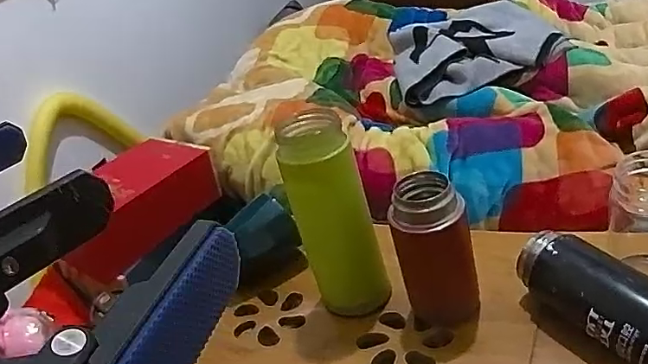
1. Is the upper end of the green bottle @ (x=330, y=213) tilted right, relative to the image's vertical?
no
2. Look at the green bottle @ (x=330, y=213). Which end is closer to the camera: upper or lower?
the upper end
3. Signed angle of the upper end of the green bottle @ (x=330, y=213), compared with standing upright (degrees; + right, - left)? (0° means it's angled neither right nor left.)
0
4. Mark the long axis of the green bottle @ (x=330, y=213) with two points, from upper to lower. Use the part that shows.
(x=302, y=110) and (x=362, y=315)
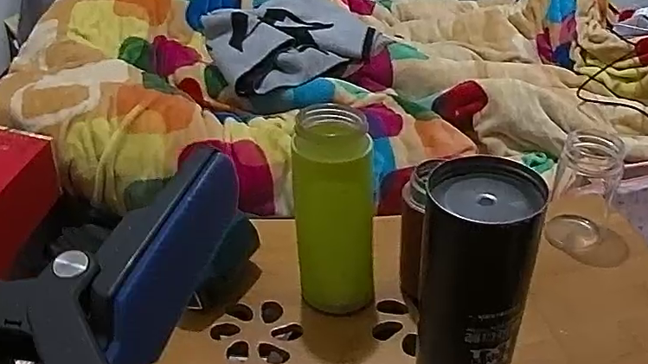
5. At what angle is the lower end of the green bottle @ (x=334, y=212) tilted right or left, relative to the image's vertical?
2 deg right
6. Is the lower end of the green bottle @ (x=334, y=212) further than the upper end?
yes
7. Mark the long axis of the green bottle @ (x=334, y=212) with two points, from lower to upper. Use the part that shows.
(x=340, y=315) and (x=332, y=107)
